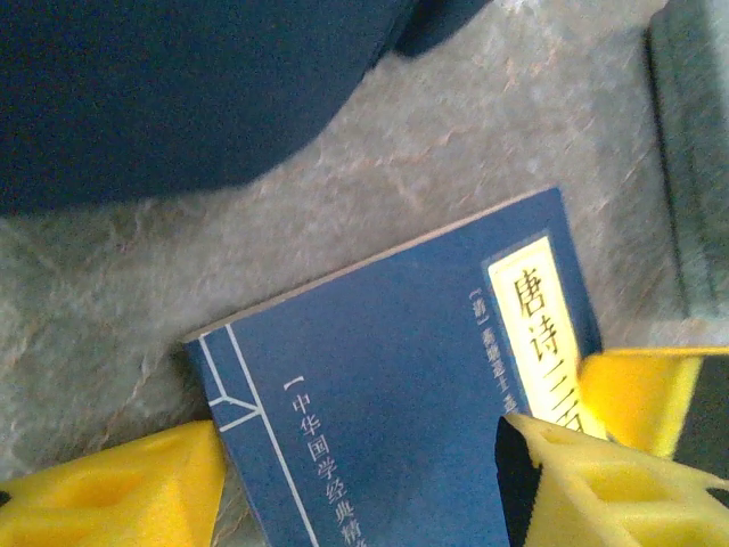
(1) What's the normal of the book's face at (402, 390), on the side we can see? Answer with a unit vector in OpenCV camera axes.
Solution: [0.55, -0.07, -0.83]
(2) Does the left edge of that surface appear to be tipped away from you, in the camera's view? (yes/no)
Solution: no
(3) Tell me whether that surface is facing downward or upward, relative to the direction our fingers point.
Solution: upward
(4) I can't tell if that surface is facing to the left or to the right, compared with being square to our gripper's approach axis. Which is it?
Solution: to the right
